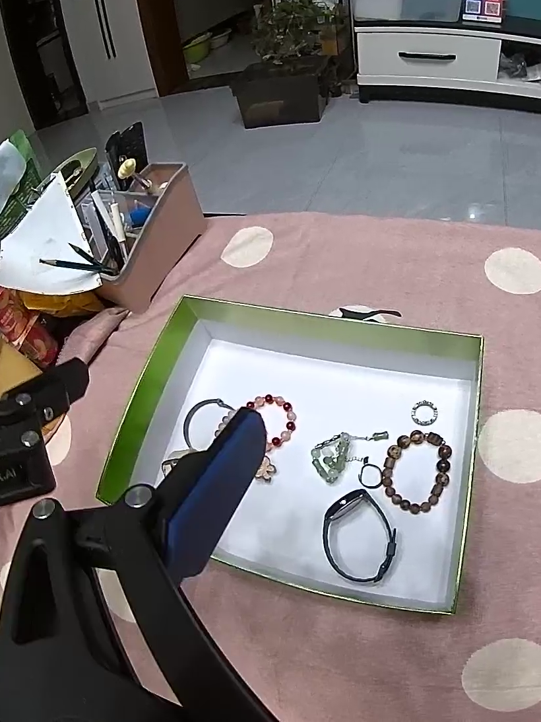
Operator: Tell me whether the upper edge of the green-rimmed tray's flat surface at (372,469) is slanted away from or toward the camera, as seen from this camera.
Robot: Away from the camera
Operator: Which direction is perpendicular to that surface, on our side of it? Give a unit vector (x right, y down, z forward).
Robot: (-0.30, -0.50, -0.81)
